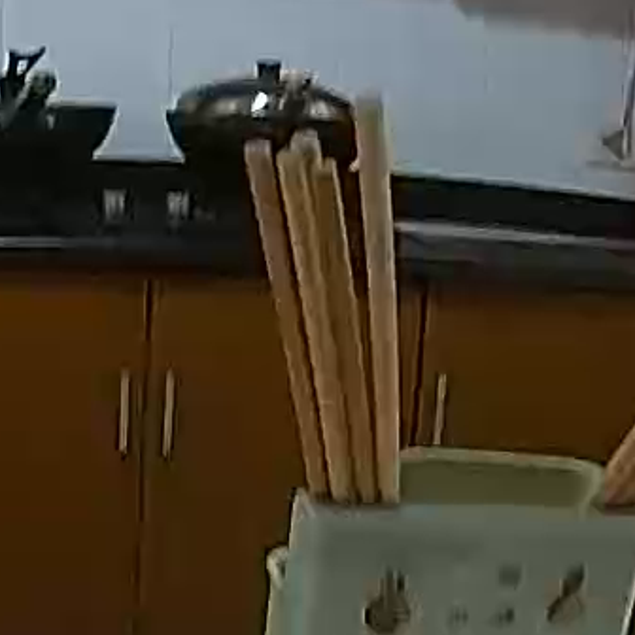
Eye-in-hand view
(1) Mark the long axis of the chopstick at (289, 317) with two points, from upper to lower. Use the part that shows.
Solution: (255, 140) and (318, 496)
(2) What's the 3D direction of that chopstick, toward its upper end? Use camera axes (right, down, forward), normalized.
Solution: x=-0.12, y=-0.82, z=-0.56
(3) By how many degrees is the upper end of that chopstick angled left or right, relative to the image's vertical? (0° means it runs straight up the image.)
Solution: 10° left.
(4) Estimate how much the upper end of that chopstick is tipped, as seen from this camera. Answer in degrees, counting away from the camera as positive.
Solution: -35
